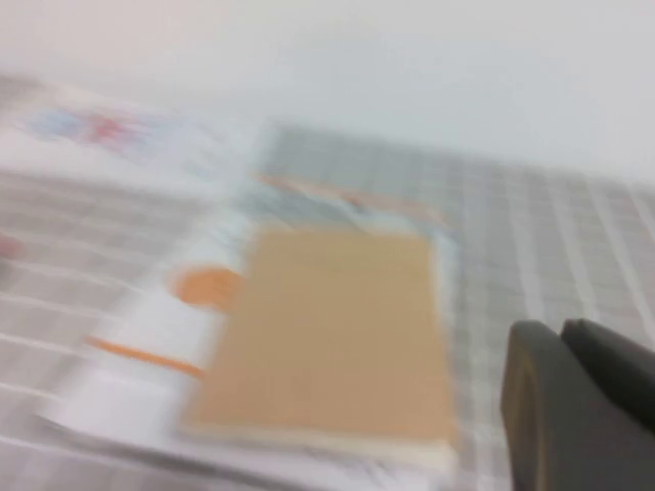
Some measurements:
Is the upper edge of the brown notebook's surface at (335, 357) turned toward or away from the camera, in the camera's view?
Away.
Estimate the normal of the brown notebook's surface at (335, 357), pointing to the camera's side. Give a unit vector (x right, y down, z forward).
[0.05, -0.84, -0.54]
